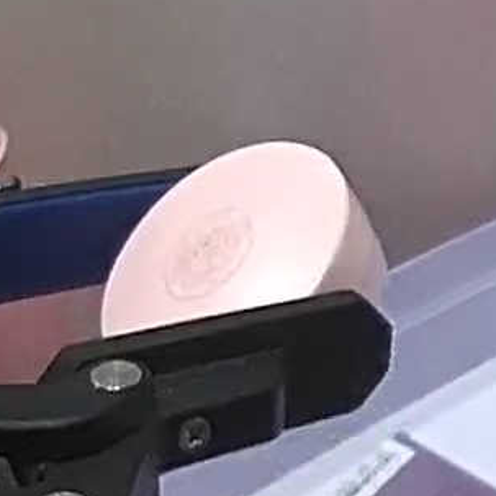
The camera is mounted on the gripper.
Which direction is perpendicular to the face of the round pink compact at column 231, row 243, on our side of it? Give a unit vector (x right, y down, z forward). (-0.48, -0.61, -0.63)
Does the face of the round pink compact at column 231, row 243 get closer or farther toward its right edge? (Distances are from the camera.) closer
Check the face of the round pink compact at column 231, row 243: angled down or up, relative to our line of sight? up
